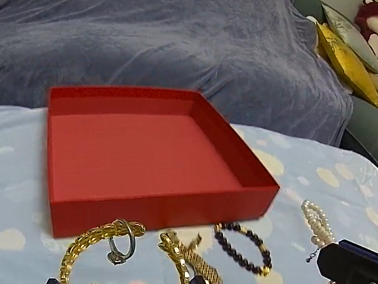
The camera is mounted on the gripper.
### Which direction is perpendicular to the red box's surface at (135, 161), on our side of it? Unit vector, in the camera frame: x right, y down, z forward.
[0.26, -0.82, -0.51]

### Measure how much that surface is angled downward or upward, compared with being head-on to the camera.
Upward by 53 deg

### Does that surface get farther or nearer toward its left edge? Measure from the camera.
Nearer

